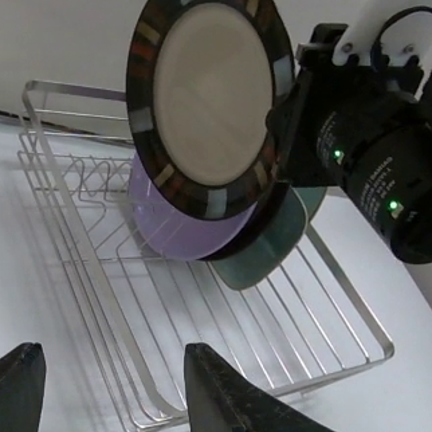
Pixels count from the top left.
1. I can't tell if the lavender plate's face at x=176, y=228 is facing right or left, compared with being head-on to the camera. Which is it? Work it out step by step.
Normal (right, down, forward): [-0.63, -0.07, -0.78]
Result: left
